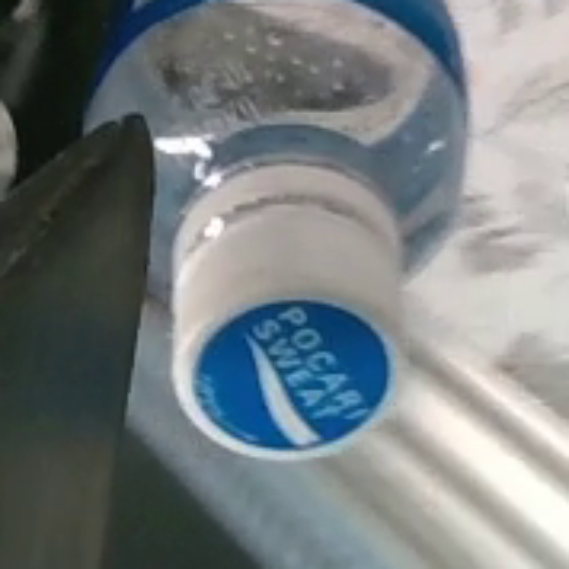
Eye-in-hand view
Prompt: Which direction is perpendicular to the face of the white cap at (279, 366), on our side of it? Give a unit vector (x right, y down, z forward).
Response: [-0.01, 0.55, -0.83]

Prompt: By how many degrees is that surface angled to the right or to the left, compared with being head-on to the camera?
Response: Left by 1 degree

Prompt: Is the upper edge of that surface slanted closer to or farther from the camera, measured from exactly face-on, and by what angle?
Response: Closer by 37 degrees

